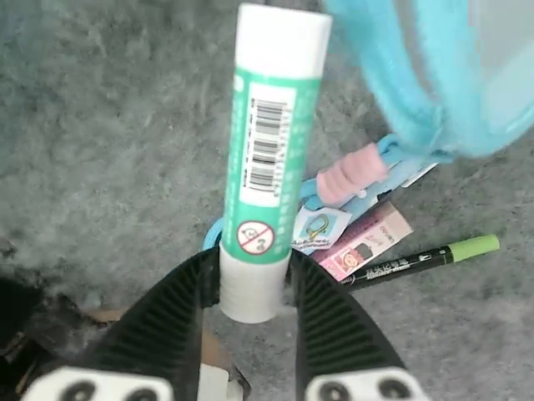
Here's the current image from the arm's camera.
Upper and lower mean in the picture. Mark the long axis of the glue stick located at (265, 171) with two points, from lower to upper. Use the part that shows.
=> (245, 323) and (286, 8)
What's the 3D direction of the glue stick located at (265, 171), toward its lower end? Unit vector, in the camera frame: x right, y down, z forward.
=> [-0.12, 0.85, 0.51]
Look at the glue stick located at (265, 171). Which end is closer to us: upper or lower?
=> upper
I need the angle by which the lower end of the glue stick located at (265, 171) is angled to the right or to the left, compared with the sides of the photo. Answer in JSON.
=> {"direction": "left", "degrees": 7}
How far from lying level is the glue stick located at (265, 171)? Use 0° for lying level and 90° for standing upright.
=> 7°
